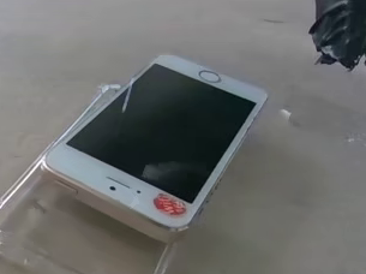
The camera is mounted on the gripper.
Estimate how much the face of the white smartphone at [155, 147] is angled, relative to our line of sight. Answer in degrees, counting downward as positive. -55
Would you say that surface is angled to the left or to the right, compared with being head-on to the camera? Right
